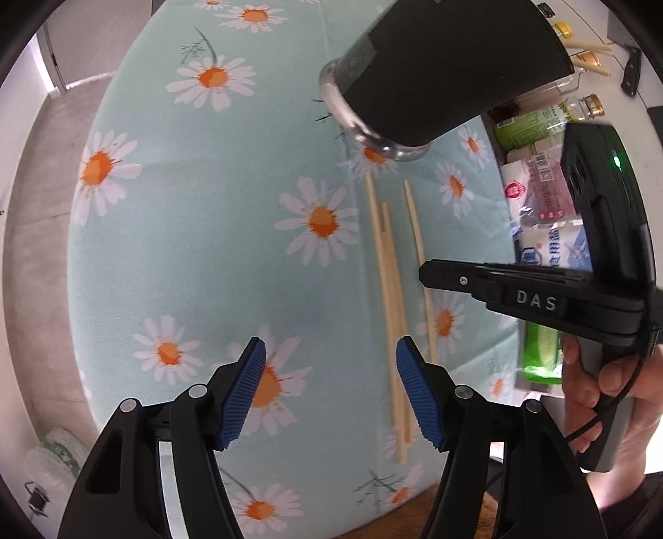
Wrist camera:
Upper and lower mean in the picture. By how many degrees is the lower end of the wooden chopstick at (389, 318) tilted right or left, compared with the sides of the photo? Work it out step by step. Ends: lower (398, 463); upper (367, 172)
Result: 6° right.
